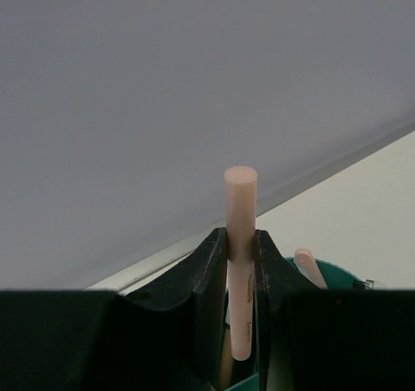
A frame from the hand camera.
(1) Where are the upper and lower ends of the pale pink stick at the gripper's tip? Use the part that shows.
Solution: (x=241, y=166) and (x=240, y=360)
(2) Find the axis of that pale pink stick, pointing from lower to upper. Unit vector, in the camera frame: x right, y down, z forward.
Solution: x=-0.04, y=-0.90, z=-0.43
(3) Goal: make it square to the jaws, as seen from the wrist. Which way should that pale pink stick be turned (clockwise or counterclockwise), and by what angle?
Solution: Turn it 1 degree counterclockwise.
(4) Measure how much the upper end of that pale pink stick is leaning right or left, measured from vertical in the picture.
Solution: 0 degrees.
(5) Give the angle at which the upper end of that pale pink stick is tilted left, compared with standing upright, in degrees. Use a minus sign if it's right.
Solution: 4
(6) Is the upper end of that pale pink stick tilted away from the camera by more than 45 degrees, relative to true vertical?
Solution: No.
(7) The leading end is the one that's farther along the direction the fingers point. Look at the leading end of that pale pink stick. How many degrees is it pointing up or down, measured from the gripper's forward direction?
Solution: 66 degrees up.
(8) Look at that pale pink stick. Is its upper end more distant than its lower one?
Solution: No.
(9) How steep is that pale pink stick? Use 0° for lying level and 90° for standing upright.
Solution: 67 degrees.
